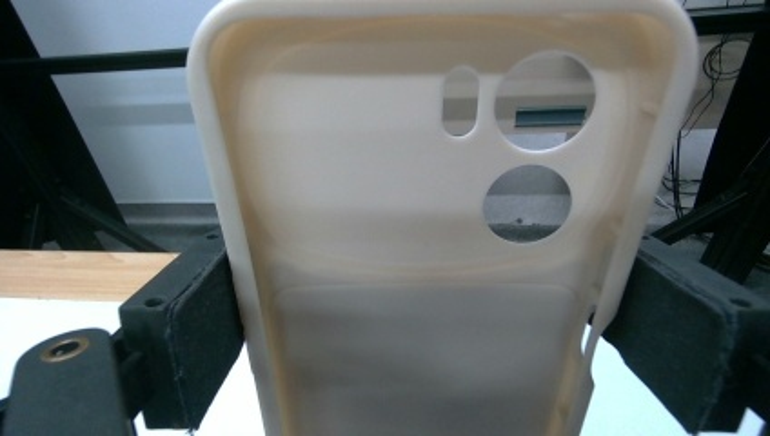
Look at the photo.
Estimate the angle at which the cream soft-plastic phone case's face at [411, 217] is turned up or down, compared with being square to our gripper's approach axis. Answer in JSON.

{"direction": "down", "degrees": 6}

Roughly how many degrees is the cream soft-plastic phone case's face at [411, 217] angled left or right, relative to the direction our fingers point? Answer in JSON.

{"direction": "left", "degrees": 1}

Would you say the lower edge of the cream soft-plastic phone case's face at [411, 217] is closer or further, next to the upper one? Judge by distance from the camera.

further

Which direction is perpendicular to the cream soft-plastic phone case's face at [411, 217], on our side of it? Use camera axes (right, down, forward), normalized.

(-0.01, 0.40, -0.92)

